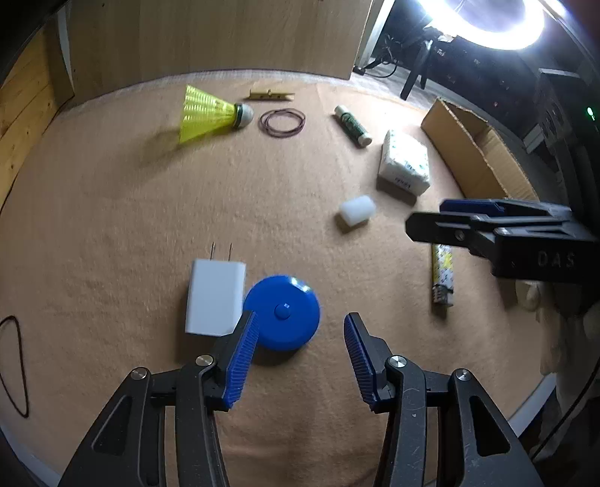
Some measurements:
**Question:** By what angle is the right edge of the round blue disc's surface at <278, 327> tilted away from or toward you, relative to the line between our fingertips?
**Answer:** Away from me by 5°.

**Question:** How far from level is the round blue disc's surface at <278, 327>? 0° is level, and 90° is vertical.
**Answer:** 5°.

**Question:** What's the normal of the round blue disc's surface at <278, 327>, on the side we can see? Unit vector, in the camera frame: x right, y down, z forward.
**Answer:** x=0.10, y=-0.39, z=-0.92

